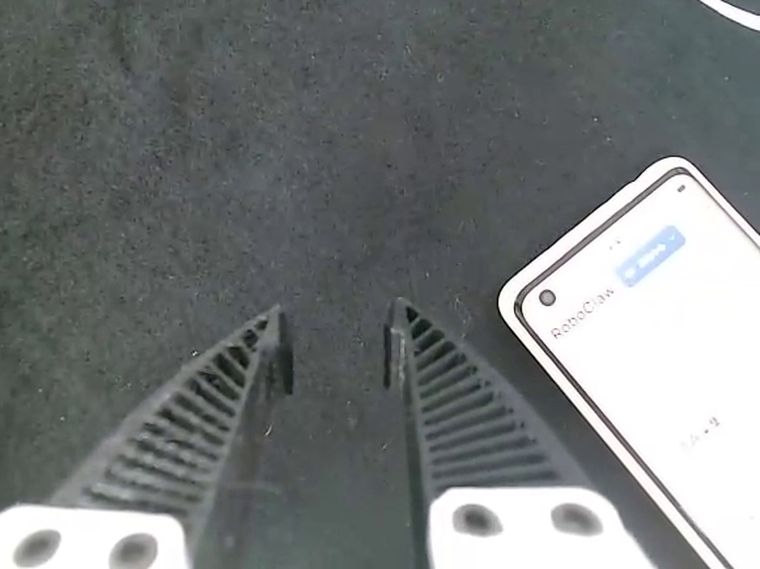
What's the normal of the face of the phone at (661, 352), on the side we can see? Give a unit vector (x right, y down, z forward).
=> (0.05, -0.08, -1.00)
